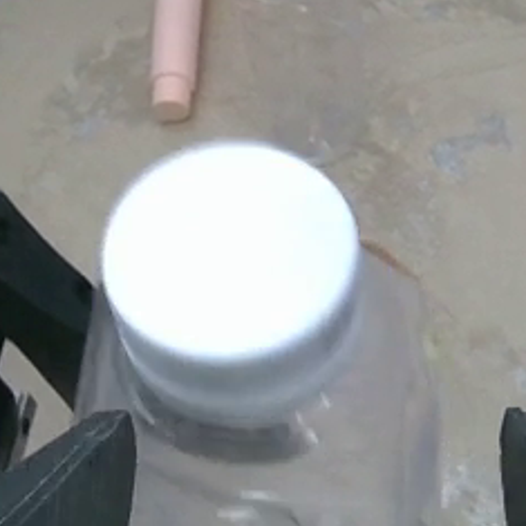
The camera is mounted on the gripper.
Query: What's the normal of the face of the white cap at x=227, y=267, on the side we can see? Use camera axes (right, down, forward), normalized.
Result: [-0.02, -0.46, -0.89]
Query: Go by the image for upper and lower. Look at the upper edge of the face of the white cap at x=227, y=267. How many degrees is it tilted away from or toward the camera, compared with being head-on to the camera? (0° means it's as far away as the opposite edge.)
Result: 27 degrees away
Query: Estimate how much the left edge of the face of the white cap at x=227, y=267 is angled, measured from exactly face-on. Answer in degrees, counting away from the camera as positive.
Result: 3
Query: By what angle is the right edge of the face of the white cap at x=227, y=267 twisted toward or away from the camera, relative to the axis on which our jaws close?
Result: 3 degrees away
